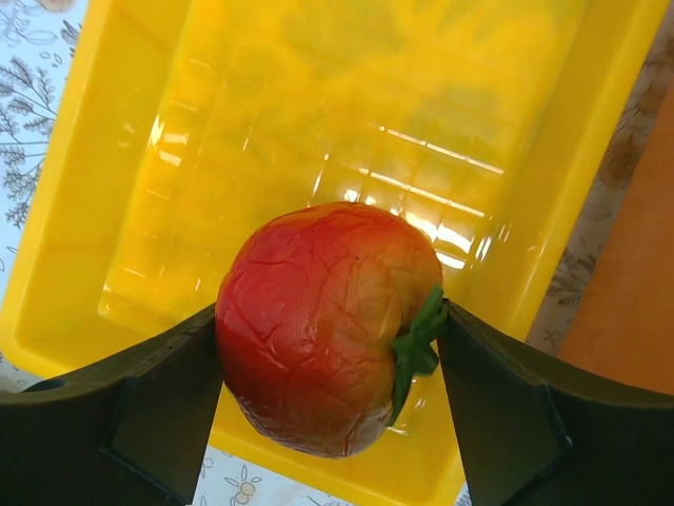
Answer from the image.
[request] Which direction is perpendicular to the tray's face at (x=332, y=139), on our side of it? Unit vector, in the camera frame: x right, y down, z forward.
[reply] x=-0.08, y=0.07, z=-0.99
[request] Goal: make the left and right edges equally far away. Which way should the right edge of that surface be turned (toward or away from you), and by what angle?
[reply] turn it away from me by 5°
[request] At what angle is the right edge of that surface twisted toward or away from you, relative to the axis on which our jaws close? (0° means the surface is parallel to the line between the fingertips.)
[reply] toward me by 4°
